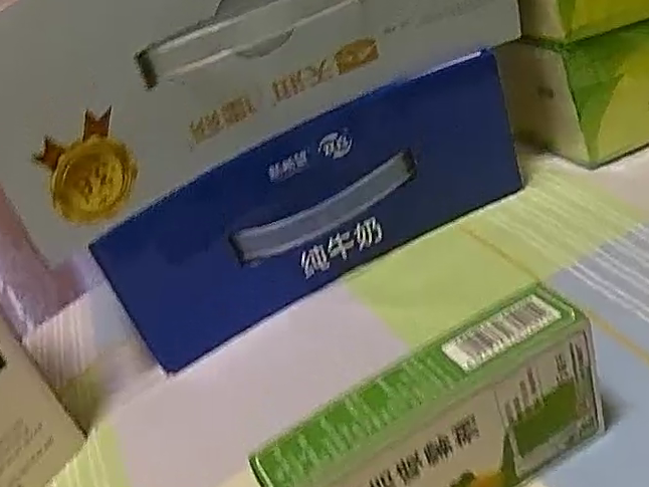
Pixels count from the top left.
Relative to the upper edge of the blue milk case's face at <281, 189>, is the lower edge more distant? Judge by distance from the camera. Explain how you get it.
Normal (right, down, forward): (0.33, 0.29, -0.90)
Result: Yes
